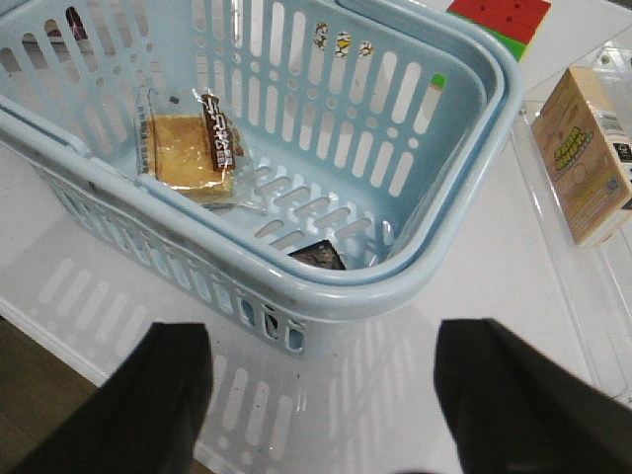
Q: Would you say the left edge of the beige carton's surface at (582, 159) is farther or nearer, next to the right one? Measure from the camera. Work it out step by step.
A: Normal (right, down, forward): [-0.99, -0.03, -0.11]
Result: Farther.
